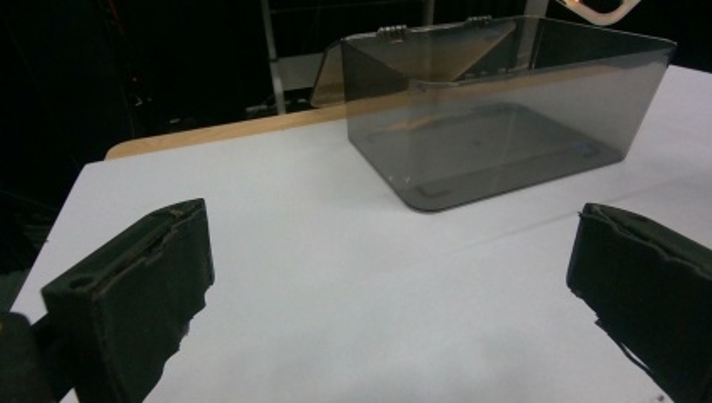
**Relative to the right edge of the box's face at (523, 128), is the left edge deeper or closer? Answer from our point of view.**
Closer

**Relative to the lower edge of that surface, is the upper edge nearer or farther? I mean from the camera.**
Nearer

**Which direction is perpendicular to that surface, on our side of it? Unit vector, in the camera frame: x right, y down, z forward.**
x=0.35, y=0.53, z=-0.77

